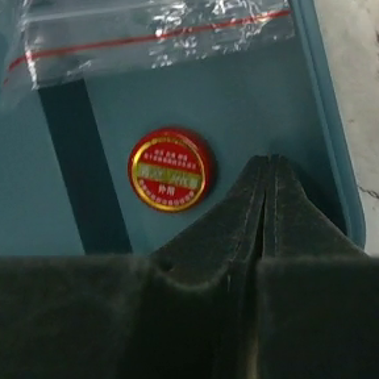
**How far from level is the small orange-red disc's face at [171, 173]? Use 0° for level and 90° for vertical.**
6 degrees

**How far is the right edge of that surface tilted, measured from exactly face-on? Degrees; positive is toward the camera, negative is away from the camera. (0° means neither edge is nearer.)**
23

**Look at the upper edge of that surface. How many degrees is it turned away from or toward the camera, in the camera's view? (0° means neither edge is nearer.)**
toward the camera by 11 degrees

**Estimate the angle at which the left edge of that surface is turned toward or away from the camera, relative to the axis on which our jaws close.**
away from the camera by 10 degrees

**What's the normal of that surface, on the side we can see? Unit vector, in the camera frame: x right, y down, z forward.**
[-0.36, 0.20, -0.91]

